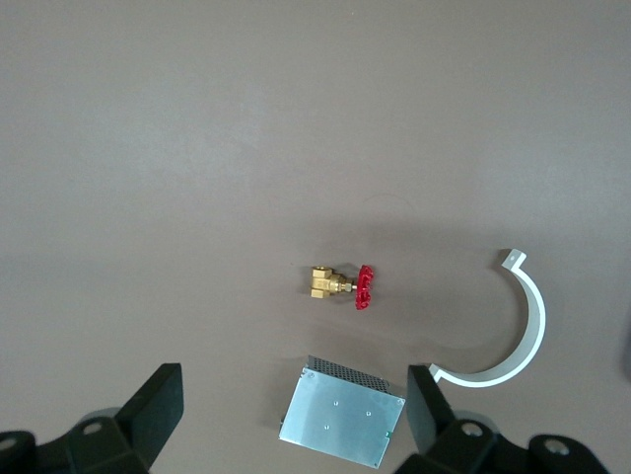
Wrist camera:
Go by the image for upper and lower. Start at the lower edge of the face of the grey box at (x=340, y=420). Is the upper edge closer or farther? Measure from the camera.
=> Closer
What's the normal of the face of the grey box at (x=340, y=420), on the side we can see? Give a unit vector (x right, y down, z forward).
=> [0.00, 0.11, -0.99]
